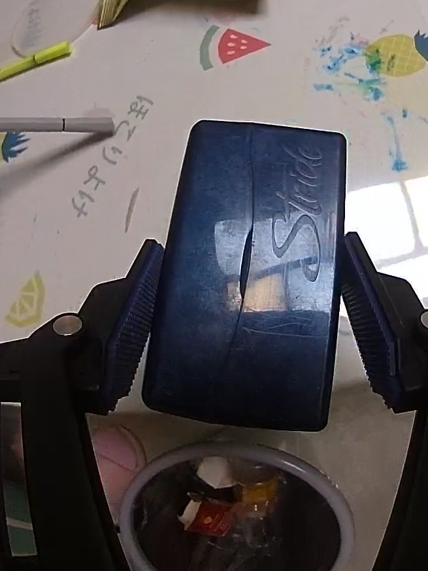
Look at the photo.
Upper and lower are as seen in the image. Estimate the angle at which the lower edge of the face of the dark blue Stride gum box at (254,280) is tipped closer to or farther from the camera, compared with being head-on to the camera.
closer to the camera by 8°

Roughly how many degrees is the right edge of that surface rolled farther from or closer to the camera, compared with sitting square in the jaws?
closer to the camera by 2°

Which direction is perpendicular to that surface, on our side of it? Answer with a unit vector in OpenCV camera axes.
x=-0.12, y=-0.12, z=-0.99

